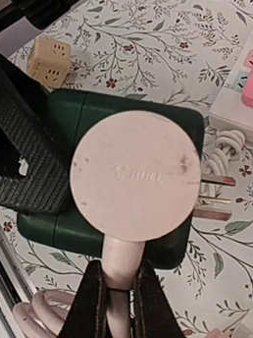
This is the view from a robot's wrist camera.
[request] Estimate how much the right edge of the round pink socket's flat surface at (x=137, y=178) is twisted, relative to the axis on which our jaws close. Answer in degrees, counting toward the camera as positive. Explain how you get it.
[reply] Normal (right, down, forward): (0.01, -0.14, -0.99)
Line between the fingertips: (1.00, -0.02, 0.02)
Result: 1
